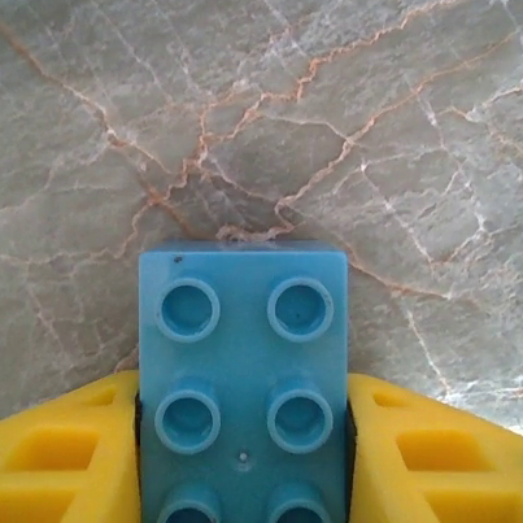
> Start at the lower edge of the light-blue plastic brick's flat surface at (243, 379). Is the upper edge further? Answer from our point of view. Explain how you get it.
Normal (right, down, forward): (0.07, 0.11, -0.99)
Result: no
